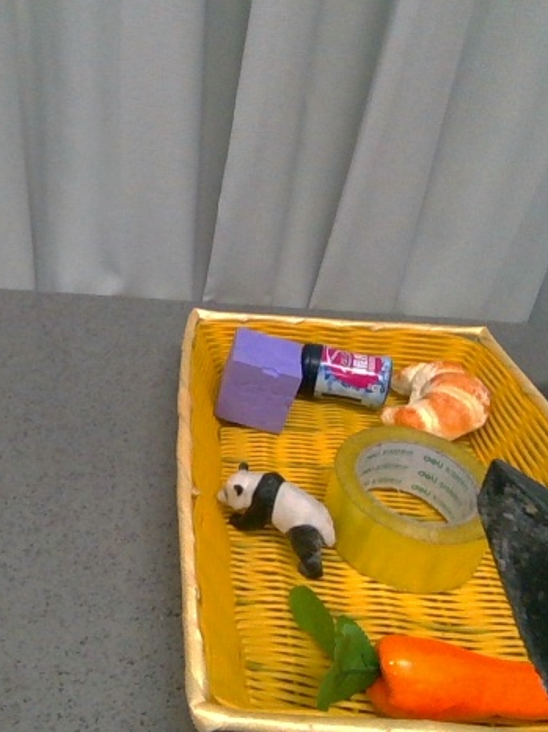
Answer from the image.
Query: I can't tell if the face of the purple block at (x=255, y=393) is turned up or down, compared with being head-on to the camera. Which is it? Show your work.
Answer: Normal (right, down, forward): (-0.02, 0.52, -0.85)
Result: Down.
